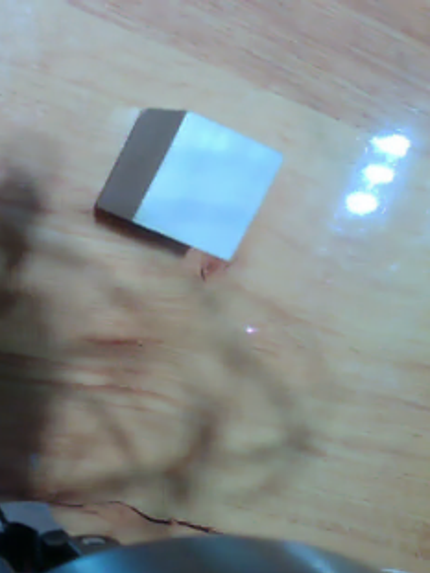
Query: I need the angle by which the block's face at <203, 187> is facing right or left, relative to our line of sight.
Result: 25 deg right
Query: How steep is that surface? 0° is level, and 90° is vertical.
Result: 2 deg
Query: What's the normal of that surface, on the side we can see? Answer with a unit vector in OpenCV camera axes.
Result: x=0.43, y=0.24, z=-0.87
